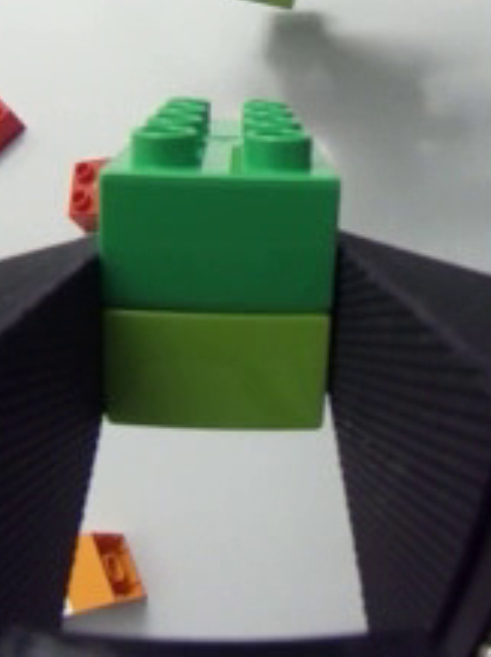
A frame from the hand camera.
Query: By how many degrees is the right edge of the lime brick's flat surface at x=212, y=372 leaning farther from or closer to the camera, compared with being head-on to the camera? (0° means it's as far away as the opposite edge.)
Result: 4° closer
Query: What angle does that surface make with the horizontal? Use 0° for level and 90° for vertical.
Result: 43°
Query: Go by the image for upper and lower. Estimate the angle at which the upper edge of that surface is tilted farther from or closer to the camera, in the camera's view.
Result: 28° closer
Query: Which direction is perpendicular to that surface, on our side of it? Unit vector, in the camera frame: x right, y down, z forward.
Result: x=-0.01, y=0.42, z=-0.91
